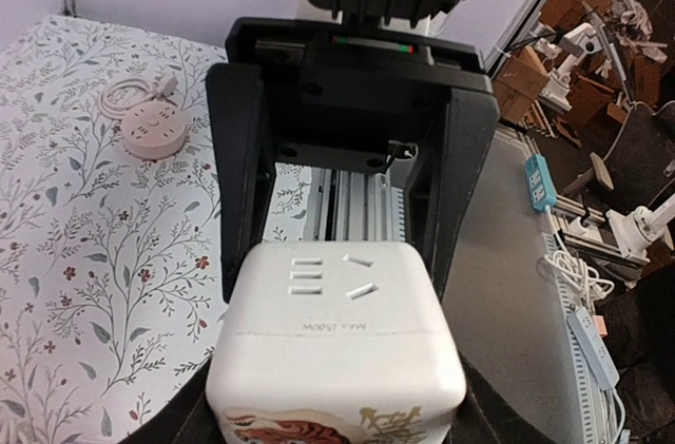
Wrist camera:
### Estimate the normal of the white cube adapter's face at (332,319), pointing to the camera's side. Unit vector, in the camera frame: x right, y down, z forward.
x=0.02, y=-0.87, z=-0.50

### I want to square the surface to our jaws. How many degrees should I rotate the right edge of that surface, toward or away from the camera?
turn it 1° toward the camera

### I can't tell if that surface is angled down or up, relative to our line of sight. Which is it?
up

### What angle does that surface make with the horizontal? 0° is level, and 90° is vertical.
31°

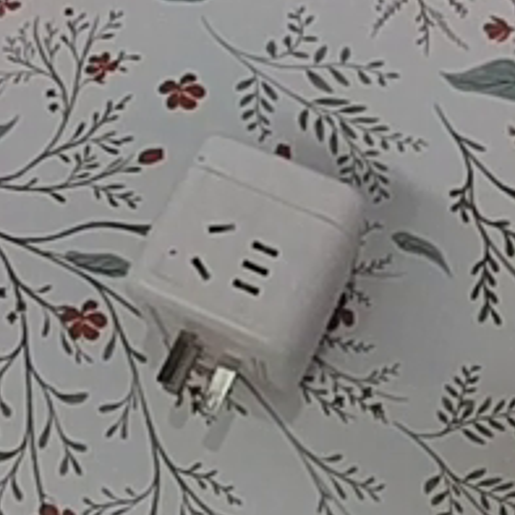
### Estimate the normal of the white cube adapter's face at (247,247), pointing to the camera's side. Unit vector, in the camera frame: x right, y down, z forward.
x=-0.03, y=-0.32, z=-0.95

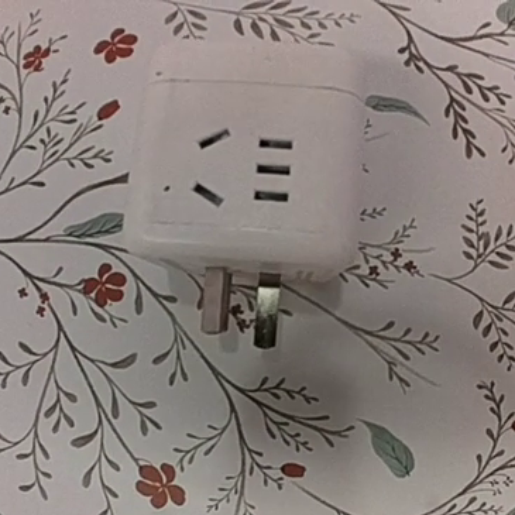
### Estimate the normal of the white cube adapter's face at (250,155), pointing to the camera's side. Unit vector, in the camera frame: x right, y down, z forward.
x=-0.04, y=-0.12, z=-0.99

